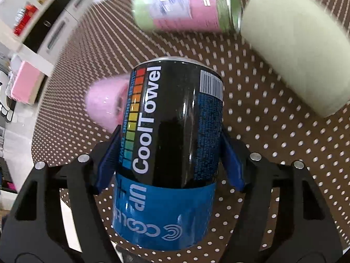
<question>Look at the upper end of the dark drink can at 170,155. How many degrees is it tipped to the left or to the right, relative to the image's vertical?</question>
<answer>To the right by 6°</answer>
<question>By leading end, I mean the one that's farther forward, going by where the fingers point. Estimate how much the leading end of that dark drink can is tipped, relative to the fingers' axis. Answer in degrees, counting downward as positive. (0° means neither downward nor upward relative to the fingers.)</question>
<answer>-57</answer>
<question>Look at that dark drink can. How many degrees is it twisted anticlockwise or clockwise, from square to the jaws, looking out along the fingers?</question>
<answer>Clockwise by 7°</answer>
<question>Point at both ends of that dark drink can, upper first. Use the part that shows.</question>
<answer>179,57 and 158,250</answer>
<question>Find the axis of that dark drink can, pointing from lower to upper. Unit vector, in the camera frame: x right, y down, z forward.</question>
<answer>x=0.10, y=-0.99, z=0.03</answer>
